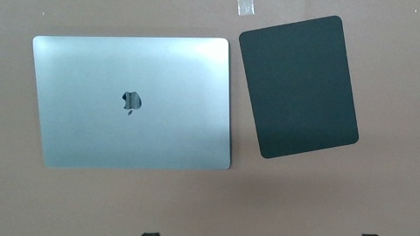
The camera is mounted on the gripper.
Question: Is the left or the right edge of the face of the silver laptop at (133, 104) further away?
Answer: left

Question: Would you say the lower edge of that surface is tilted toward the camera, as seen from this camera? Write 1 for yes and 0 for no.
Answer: 0

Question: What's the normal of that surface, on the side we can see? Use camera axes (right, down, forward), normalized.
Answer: [-0.20, 0.17, -0.96]

